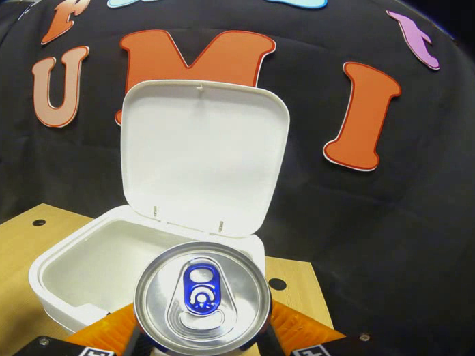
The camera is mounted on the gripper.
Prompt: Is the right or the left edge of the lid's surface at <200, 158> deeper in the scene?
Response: The left edge

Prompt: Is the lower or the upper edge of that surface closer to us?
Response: The upper edge

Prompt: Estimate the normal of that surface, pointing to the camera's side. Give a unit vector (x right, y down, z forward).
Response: (-0.14, 0.28, -0.95)

